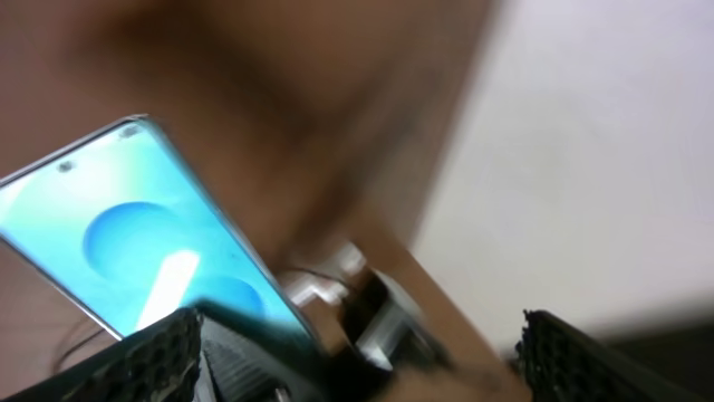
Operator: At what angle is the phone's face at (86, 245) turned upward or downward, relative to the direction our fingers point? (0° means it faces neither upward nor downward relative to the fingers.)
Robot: 5 deg up
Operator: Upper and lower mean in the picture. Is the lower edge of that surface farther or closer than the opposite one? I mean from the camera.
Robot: farther
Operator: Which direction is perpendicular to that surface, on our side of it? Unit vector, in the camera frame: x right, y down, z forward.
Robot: x=0.41, y=0.34, z=-0.85
